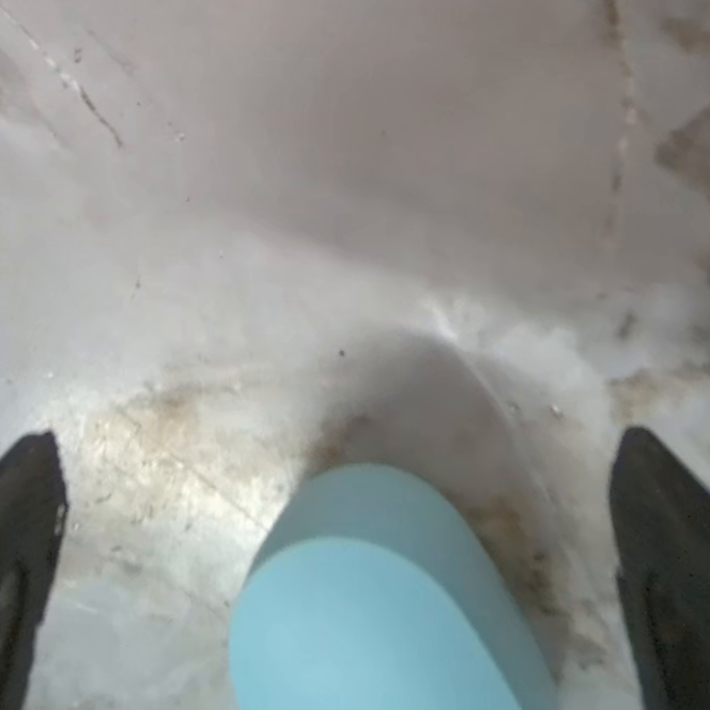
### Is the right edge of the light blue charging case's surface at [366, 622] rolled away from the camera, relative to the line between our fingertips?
No

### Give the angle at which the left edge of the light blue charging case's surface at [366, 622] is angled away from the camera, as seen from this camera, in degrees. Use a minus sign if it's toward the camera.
15

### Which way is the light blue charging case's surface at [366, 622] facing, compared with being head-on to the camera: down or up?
Down

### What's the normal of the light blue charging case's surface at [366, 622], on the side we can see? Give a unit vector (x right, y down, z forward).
[-0.21, 0.40, -0.89]

